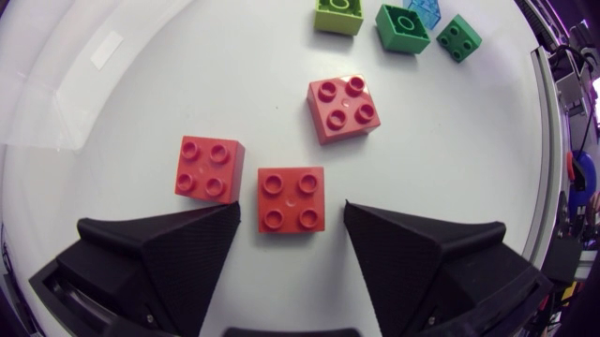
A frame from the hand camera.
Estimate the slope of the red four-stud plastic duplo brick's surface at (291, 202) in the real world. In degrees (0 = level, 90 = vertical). 1 deg
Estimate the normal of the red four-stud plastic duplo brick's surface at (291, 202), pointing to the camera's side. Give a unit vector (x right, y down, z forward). (0.03, -0.09, -1.00)
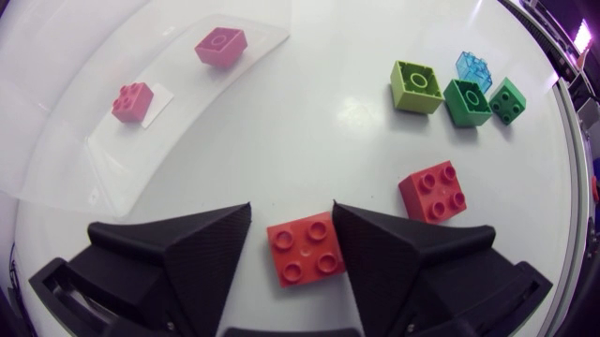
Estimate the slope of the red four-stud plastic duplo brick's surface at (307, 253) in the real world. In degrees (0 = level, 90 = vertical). 3 deg
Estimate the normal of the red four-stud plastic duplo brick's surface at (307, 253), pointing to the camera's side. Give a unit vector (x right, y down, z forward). (-0.03, -0.36, -0.93)
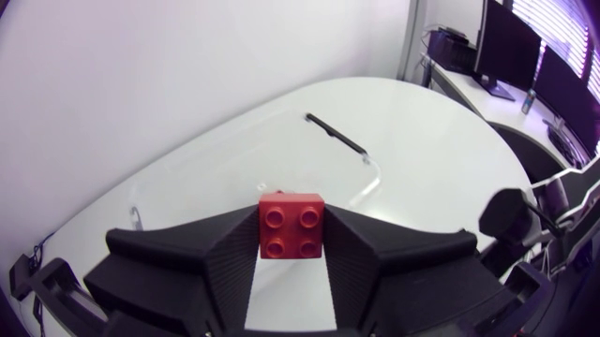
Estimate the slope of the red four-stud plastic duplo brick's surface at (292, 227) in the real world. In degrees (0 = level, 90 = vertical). 43 deg
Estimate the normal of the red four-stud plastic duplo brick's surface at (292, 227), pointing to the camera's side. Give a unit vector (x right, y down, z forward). (0.05, 0.04, -1.00)
